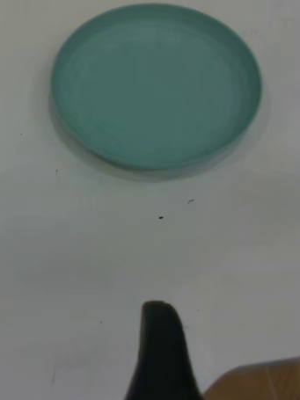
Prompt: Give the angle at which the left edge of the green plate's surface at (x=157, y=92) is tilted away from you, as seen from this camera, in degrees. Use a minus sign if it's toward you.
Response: -7

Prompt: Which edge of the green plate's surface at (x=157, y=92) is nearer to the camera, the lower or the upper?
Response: lower

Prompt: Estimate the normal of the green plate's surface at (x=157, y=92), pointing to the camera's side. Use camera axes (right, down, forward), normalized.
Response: (0.10, -0.48, -0.87)

